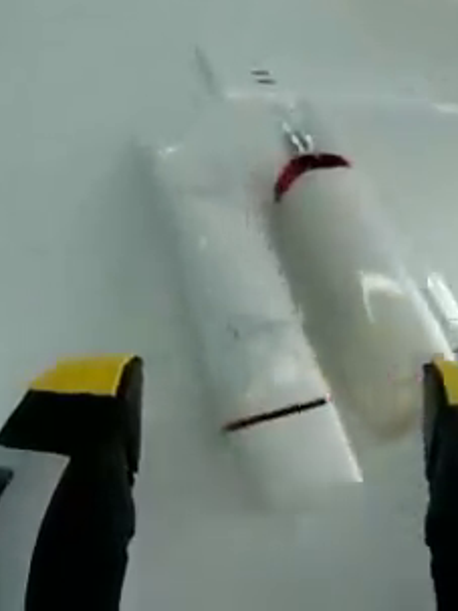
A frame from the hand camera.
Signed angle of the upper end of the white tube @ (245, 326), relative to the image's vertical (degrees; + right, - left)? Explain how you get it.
Ends: upper (180, 147); lower (322, 496)
Result: -22

